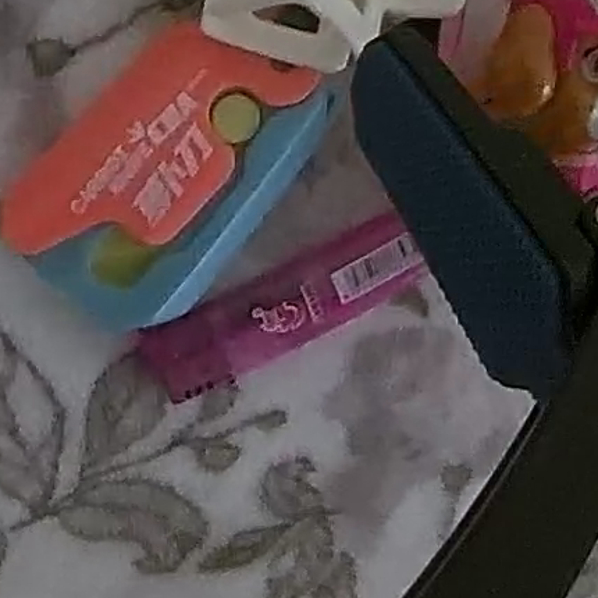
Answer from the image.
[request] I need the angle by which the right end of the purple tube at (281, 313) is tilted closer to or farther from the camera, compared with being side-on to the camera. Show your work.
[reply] Ends: right (410, 238); left (146, 378)
Axis, left to right (right, down, forward): [0.86, -0.46, 0.20]
Result: 11° farther from the camera
